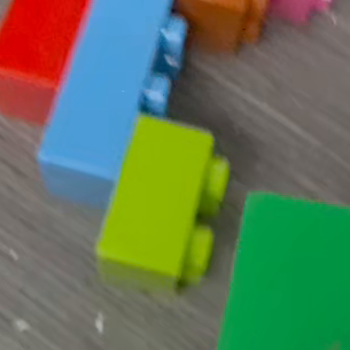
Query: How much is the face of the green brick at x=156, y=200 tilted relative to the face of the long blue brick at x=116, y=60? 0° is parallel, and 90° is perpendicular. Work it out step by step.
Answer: Normal (right, down, forward): x=0.01, y=-0.25, z=-0.97
Other normal: x=-0.03, y=-0.24, z=-0.97
Result: 2 degrees.
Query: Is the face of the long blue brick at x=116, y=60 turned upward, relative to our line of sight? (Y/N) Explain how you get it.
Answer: Normal (right, down, forward): x=-0.03, y=-0.24, z=-0.97
Result: Y
